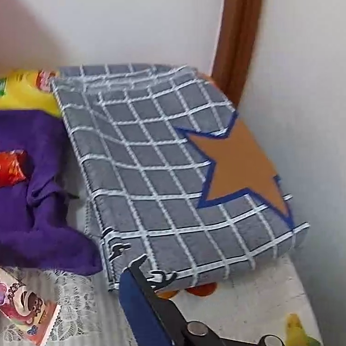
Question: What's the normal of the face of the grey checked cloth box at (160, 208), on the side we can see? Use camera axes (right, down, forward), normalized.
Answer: x=0.44, y=-0.74, z=-0.52

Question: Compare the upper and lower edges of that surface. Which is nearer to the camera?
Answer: The lower edge

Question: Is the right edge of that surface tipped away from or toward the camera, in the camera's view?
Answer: Away

